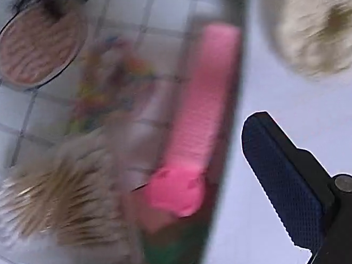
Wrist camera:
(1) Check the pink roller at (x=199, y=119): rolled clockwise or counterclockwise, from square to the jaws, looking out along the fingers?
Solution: Clockwise
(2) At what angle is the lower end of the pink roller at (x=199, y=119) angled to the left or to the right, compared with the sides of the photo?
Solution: To the left by 16 deg
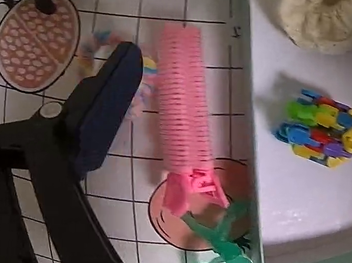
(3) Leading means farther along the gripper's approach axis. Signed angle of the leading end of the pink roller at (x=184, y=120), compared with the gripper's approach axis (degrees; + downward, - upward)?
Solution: -49
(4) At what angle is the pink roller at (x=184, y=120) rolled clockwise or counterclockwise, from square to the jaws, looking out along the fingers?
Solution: Counterclockwise by 7 deg
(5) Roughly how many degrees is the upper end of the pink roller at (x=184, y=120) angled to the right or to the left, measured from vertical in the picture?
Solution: To the left by 4 deg
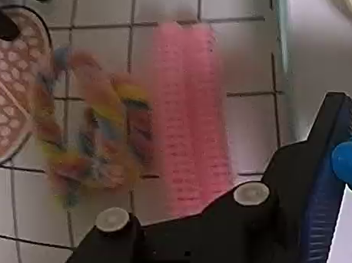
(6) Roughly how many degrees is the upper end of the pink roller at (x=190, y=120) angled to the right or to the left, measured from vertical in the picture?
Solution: To the left by 5 deg
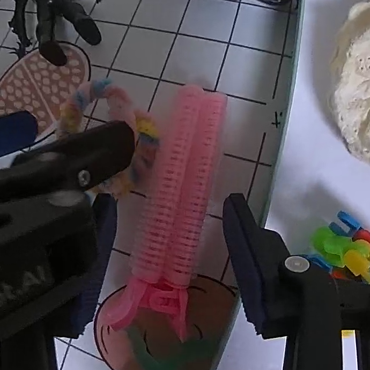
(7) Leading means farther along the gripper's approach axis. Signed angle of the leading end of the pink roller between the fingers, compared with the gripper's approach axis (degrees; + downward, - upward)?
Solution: -59
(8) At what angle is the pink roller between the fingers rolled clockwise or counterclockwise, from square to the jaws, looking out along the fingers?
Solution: Clockwise by 16 deg
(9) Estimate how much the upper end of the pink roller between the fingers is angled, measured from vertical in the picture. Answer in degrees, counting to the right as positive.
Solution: 14
